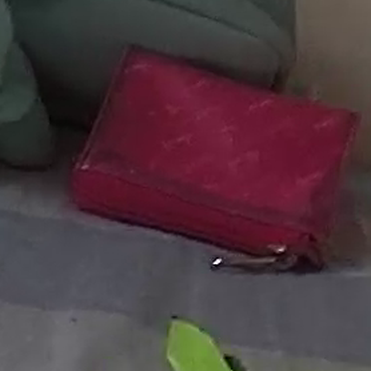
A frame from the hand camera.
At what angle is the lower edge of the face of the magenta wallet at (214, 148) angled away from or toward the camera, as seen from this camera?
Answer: 31 degrees toward
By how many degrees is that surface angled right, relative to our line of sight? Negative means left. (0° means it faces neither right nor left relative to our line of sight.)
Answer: 10
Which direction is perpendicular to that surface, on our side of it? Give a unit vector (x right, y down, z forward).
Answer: [0.13, -0.48, -0.87]
